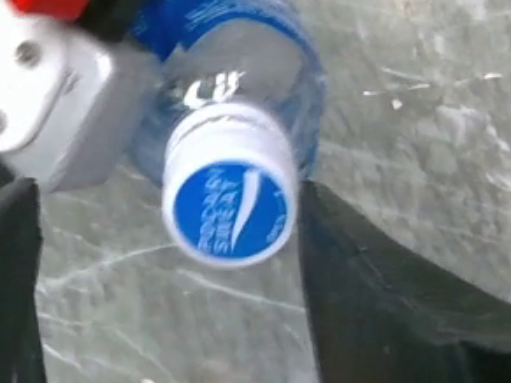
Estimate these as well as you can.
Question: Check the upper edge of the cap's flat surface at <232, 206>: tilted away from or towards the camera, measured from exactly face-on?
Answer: Towards.

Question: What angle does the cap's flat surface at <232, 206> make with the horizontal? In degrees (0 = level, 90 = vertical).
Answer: 12 degrees.

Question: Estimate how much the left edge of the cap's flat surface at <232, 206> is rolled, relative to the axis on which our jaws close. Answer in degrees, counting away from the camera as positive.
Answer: 6

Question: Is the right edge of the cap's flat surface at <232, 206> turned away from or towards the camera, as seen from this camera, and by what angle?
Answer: Towards by 4 degrees.

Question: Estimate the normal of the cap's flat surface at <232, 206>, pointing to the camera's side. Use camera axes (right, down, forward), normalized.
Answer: (-0.04, 0.35, -0.94)

